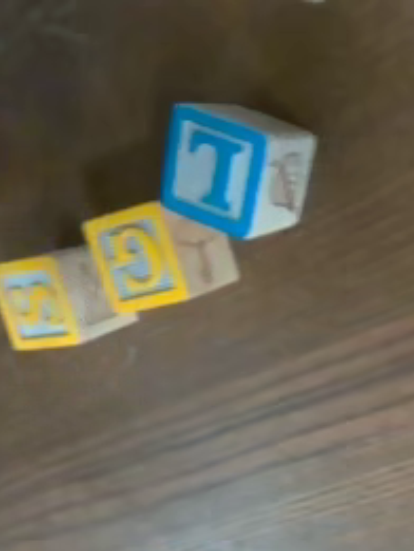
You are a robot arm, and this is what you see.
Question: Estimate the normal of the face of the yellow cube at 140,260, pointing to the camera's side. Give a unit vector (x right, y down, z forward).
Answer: (-0.54, 0.21, -0.82)

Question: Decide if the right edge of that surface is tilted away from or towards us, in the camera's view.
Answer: Towards us

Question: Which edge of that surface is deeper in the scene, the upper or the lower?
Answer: The lower edge

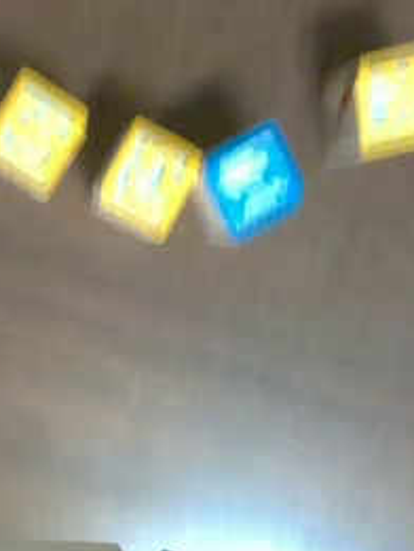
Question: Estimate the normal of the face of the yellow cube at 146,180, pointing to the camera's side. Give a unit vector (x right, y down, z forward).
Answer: (0.31, 0.08, -0.95)

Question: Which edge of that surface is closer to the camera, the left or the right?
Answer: The left edge

